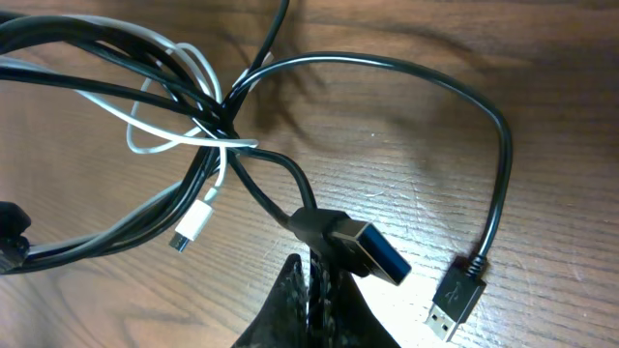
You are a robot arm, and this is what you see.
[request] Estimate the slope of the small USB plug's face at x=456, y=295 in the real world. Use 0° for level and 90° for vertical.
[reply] 25 deg
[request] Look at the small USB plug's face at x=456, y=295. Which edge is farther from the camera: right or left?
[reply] Left
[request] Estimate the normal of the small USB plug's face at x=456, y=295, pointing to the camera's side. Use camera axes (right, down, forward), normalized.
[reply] (-0.74, -0.16, -0.66)
